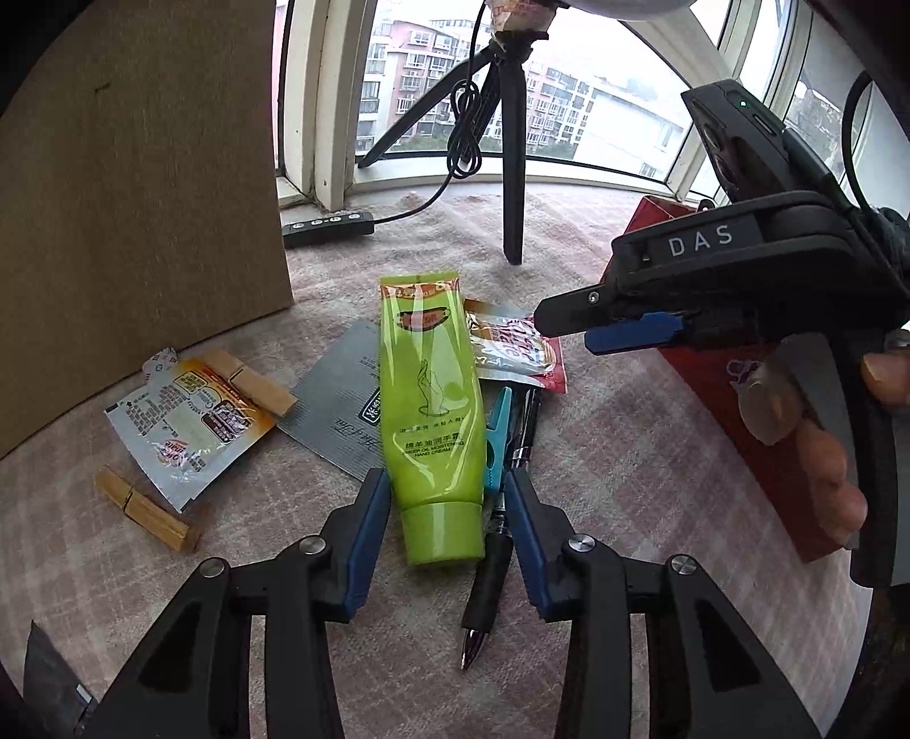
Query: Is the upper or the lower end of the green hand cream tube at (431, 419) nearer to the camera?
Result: Lower.
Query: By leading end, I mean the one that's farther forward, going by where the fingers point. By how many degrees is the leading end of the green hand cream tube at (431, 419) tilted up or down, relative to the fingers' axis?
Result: Up by 34°.
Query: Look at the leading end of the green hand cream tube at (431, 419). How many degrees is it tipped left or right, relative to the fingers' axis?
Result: Left by 8°.
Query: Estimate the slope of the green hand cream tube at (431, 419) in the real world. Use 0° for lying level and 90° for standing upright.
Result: 5°.
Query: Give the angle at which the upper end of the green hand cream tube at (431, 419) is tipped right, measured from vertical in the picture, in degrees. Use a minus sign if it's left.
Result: -6
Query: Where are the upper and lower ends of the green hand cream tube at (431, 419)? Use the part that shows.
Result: (416, 273) and (448, 564)
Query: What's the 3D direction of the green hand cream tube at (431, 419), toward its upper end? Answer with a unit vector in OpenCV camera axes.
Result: [-0.13, -0.73, 0.67]
